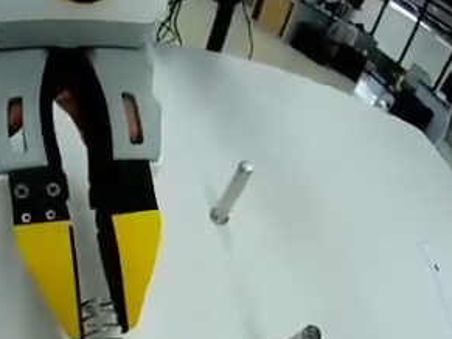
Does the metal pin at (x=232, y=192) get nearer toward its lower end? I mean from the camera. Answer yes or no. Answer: no
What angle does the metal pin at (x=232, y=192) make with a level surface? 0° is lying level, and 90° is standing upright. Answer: 88°
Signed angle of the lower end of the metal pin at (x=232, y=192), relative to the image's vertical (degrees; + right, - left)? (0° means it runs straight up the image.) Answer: -29
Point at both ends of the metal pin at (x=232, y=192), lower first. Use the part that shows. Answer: (x=215, y=222) and (x=249, y=161)
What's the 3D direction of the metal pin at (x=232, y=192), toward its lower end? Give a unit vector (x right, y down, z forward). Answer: x=-0.38, y=0.73, z=0.57
